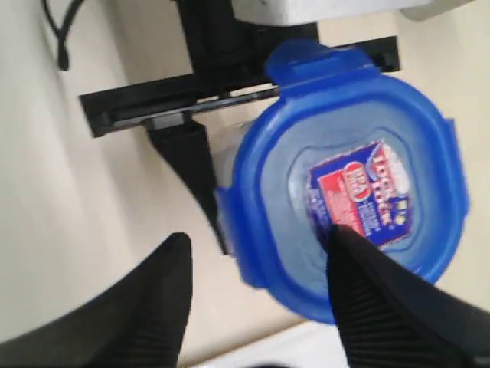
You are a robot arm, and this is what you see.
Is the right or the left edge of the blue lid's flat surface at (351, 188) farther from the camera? Right
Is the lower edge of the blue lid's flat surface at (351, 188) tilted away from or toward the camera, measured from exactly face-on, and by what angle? Away by 7 deg
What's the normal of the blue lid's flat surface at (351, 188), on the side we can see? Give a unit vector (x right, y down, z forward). x=0.32, y=0.09, z=-0.94
